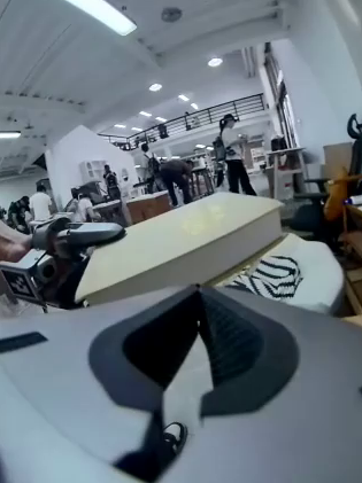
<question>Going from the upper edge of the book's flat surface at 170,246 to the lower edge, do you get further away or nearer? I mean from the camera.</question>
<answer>nearer</answer>
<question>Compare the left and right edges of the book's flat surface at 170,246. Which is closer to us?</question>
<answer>the right edge</answer>
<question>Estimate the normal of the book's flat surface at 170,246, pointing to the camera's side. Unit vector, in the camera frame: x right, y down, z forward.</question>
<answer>(-0.29, -0.84, -0.46)</answer>
